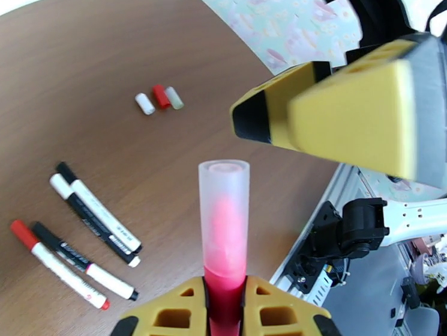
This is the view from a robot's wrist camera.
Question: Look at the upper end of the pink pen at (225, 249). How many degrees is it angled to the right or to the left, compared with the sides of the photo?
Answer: 0°

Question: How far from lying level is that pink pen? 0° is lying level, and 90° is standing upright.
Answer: 34°

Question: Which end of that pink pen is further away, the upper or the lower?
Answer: lower

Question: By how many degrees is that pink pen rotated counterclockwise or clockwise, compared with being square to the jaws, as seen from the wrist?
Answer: 0°

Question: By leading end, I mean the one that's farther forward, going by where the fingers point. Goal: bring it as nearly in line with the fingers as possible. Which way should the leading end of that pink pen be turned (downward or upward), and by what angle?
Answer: turn it down by 74°

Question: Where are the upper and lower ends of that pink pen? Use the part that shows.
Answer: (226, 160) and (225, 335)

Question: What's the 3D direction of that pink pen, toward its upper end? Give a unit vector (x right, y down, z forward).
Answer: x=0.00, y=-0.97, z=-0.23

